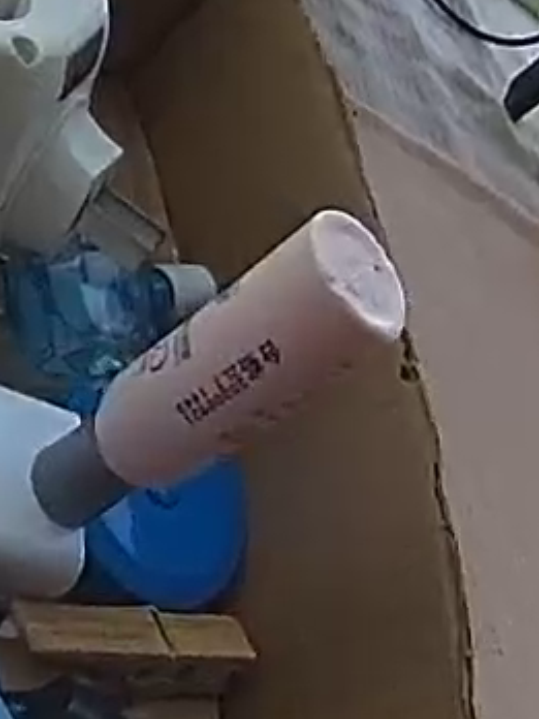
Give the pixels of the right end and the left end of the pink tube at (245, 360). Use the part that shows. (384, 251) and (102, 464)
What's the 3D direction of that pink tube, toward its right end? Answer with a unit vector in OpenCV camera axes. (0.70, -0.48, -0.53)
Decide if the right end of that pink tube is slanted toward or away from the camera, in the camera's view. Toward.
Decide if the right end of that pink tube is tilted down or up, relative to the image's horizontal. Up.
